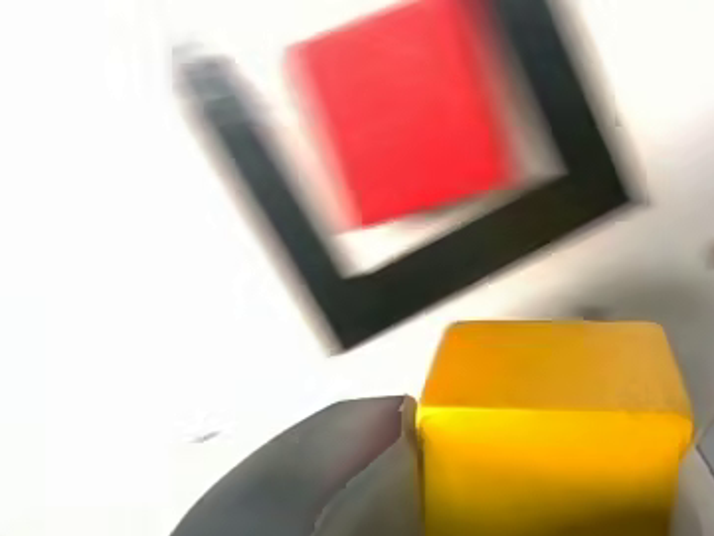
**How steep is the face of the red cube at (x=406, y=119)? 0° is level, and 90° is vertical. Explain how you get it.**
Normal (right, down, forward): [-0.18, 0.22, -0.96]
Up: [-0.18, 0.24, -0.95]
Result: 1 deg.

